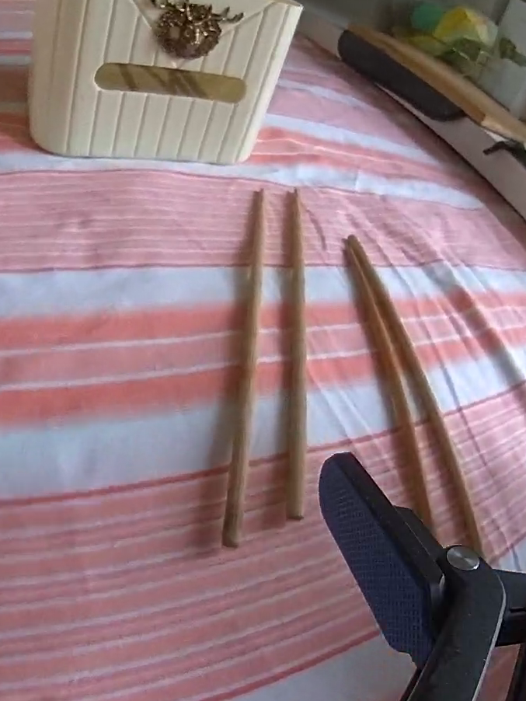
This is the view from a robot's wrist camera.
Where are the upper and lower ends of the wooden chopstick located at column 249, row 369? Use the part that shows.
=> column 260, row 190 and column 227, row 547
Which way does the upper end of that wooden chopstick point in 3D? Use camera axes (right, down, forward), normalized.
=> [0.05, -0.76, 0.65]
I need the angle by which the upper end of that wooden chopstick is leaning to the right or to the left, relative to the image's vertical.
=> to the right by 5 degrees
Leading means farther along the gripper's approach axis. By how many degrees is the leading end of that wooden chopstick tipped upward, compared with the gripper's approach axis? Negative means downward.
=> 33
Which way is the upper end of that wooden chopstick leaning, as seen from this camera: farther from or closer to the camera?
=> farther from the camera
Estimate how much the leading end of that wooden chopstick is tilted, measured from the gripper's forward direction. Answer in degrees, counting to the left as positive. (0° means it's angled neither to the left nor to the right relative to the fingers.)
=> -15
